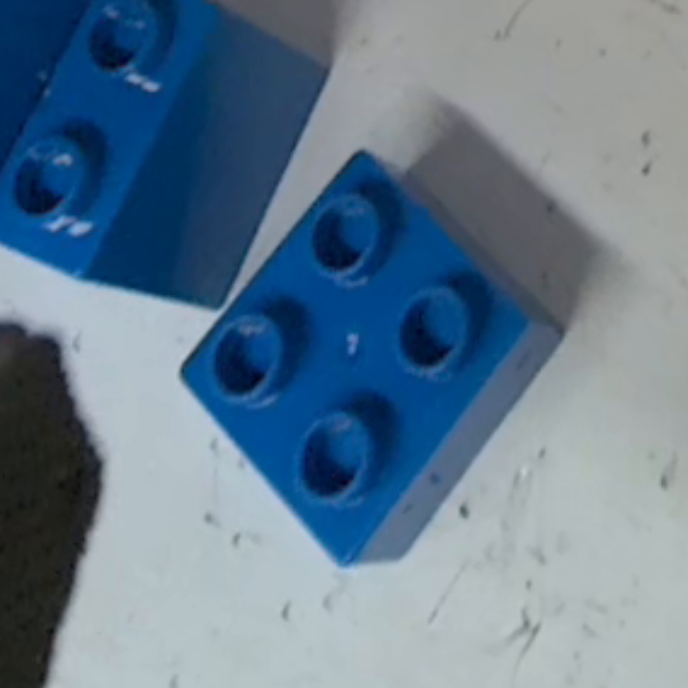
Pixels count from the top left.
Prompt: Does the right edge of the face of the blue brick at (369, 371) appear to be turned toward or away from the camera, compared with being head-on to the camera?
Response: Toward the camera

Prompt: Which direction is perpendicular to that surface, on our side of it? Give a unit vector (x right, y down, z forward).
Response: x=-0.31, y=-0.11, z=-0.94

